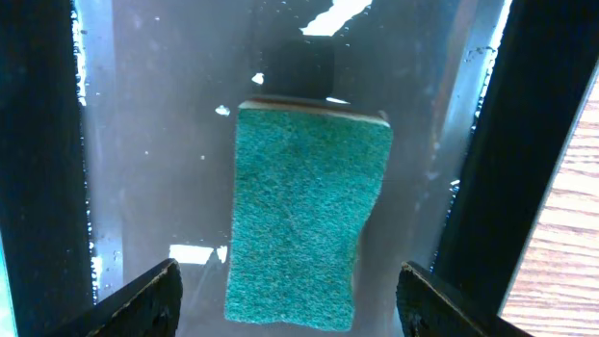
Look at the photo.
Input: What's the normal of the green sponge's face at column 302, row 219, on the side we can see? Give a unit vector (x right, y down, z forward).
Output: [0.01, 0.26, -0.97]
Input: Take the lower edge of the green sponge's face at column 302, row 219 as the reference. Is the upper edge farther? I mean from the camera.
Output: No
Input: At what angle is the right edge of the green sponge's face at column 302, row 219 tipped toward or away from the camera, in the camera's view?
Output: 1° away
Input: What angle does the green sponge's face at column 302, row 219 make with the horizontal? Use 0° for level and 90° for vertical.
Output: 4°
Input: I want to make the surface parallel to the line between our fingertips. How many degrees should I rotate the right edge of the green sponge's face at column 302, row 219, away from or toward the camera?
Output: Turn it 1° away from the camera
